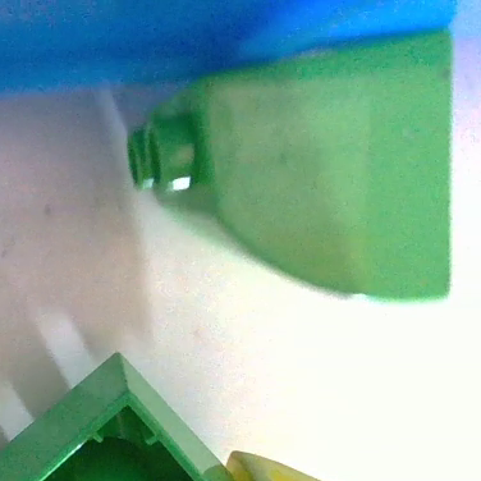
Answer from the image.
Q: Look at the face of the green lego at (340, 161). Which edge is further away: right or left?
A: Right
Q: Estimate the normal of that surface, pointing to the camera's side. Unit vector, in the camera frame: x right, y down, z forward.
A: x=0.36, y=0.12, z=-0.92
